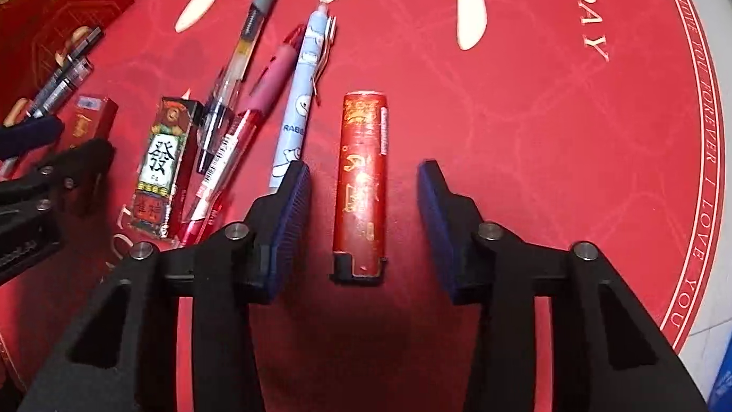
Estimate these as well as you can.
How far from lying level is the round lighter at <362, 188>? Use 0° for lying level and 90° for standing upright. 0°
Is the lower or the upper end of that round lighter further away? upper
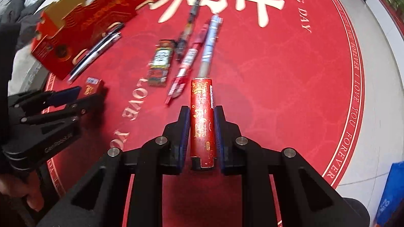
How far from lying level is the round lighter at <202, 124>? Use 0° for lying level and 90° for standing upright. 2°
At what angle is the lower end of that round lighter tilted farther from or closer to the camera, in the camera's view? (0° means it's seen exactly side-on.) 16° closer
